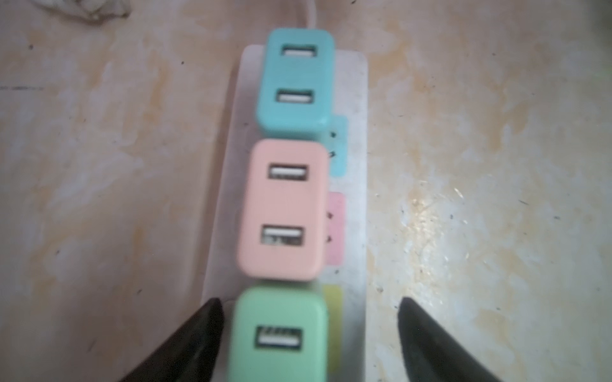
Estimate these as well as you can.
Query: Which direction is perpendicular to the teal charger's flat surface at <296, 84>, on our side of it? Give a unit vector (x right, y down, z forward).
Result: [0.00, -0.26, -0.97]
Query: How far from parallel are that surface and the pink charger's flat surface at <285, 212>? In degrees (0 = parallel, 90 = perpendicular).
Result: 1 degree
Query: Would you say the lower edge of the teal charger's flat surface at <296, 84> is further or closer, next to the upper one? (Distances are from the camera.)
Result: closer
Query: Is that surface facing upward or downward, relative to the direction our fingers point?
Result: upward
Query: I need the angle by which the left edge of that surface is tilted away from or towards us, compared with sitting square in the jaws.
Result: towards us by 1 degree
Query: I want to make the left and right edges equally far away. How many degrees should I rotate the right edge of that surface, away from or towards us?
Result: turn it away from us by 3 degrees
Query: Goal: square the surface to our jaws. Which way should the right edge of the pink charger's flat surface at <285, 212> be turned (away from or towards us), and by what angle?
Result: turn it towards us by 1 degree
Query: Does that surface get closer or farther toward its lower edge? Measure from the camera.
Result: closer
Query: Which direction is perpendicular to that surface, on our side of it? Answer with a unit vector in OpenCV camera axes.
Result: [0.01, -0.24, -0.97]
